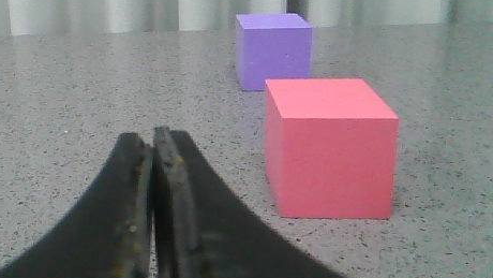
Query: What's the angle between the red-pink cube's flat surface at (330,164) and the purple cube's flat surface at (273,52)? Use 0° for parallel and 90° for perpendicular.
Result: 4 deg.
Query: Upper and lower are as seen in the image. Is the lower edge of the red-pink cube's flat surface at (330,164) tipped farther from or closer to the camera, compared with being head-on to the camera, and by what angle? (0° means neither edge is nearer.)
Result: Farther from the camera by 30 deg.
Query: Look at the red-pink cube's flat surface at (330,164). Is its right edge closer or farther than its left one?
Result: Farther.
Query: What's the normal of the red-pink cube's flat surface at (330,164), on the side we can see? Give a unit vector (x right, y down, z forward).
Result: x=0.08, y=0.45, z=-0.89
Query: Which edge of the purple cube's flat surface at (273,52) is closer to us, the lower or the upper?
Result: The upper edge.
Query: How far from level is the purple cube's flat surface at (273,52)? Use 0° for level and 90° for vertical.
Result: 88 deg.
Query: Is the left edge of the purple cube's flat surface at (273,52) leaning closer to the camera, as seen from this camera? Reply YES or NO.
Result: YES
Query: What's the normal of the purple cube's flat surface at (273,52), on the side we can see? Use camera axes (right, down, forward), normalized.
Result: x=0.15, y=0.46, z=-0.88
